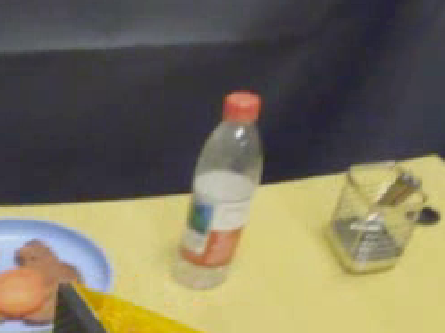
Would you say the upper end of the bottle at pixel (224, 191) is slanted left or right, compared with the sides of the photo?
right

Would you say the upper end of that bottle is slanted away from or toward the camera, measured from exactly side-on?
toward the camera

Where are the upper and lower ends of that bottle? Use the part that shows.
(243, 91) and (195, 288)

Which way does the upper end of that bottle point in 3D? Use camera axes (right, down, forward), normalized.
[0.16, -0.92, -0.36]

